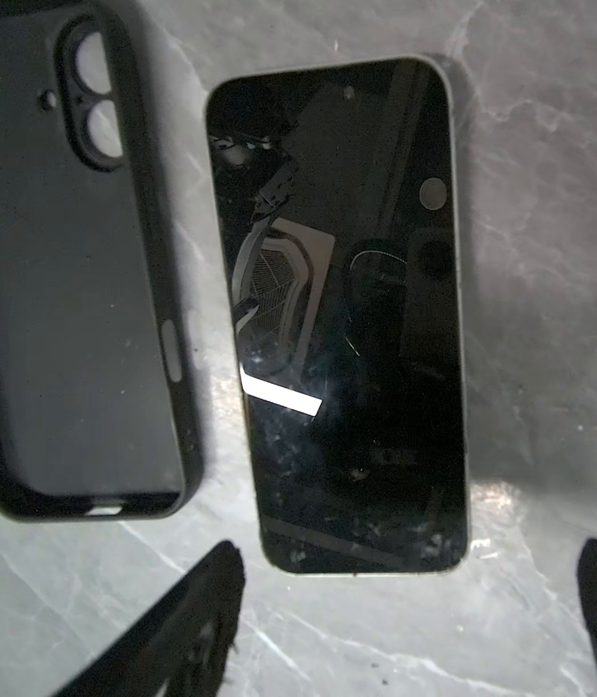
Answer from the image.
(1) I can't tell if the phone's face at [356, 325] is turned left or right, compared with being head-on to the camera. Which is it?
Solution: Left.
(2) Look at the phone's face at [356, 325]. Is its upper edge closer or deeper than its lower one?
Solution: Closer.
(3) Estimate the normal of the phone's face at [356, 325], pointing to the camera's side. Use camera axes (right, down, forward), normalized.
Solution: x=-0.31, y=0.19, z=-0.93
